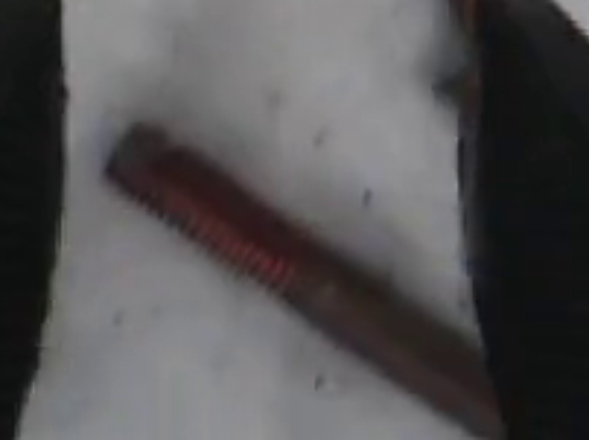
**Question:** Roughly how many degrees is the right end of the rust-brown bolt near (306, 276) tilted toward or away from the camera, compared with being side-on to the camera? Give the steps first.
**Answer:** Ends: right (510, 417); left (119, 146)
Axis, left to right (right, down, forward): x=0.83, y=0.53, z=0.17
Result: away from the camera by 12°

